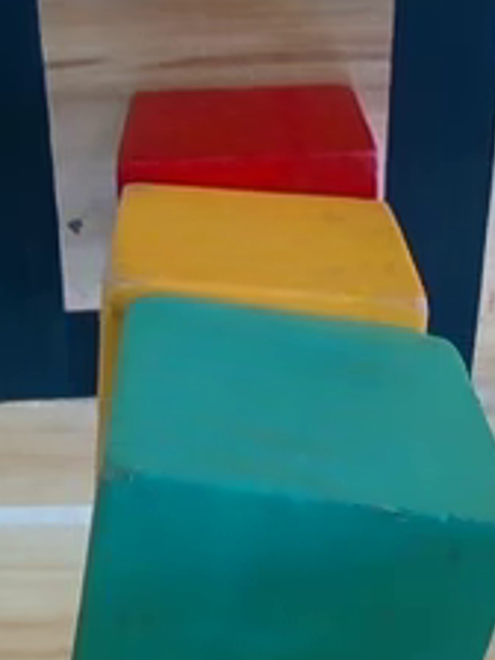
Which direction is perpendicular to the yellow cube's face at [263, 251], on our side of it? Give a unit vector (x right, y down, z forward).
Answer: x=0.14, y=-0.90, z=-0.42
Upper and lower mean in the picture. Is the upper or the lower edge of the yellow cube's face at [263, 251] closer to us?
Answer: the lower edge
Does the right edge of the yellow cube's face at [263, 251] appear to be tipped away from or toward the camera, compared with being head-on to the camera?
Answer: away from the camera
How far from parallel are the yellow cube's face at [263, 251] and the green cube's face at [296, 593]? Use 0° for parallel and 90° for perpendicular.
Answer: 84 degrees
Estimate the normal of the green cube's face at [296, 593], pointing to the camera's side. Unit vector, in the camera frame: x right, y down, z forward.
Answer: x=0.06, y=0.32, z=-0.94
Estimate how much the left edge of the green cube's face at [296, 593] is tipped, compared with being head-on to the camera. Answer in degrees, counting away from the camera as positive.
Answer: -6
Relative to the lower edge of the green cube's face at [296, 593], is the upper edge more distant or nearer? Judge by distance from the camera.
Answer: nearer
